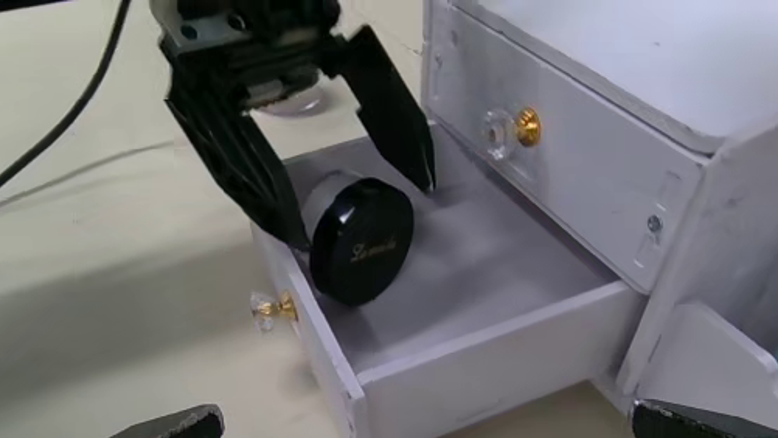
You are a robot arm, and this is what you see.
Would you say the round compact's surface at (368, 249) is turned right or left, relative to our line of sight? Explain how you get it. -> Normal (right, down, forward): (0.70, 0.40, -0.59)
Result: Right
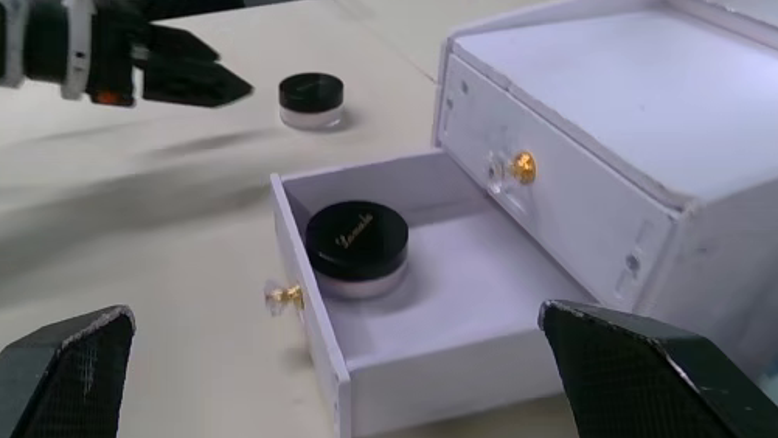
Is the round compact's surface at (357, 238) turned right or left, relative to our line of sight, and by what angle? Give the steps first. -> Normal (right, down, forward): (0.07, -0.73, -0.68)
Result: Right by 3°
